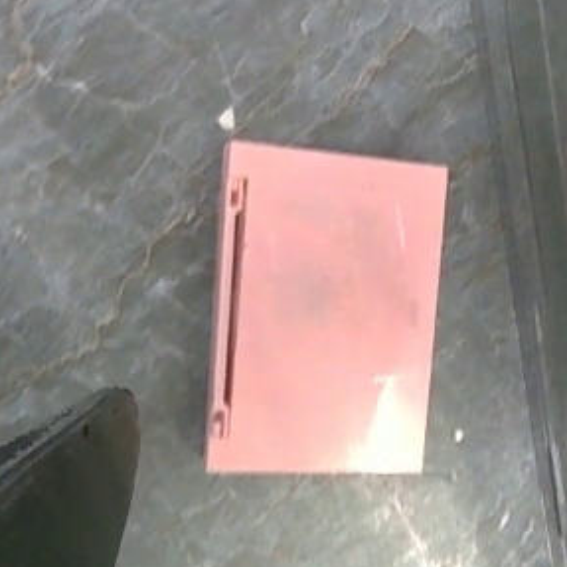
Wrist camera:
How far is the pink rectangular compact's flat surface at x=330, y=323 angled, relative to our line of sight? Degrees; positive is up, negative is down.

-7

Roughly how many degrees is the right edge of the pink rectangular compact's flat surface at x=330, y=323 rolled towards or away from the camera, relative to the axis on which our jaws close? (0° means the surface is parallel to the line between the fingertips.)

19 deg away

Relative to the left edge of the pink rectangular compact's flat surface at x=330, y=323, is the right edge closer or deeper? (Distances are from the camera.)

Deeper

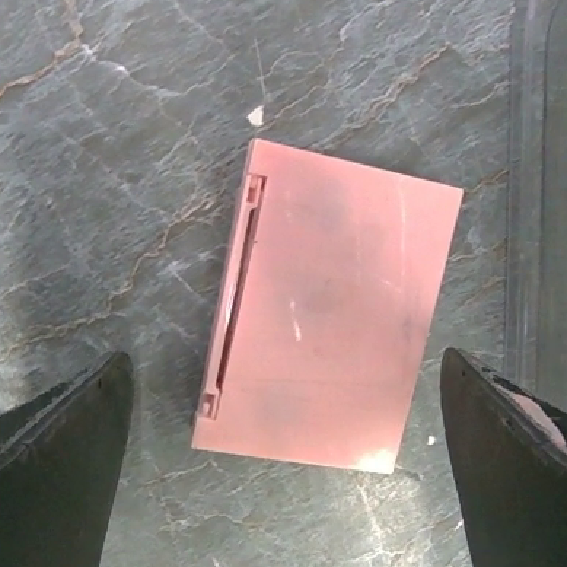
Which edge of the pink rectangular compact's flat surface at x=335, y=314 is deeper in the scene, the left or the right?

Right

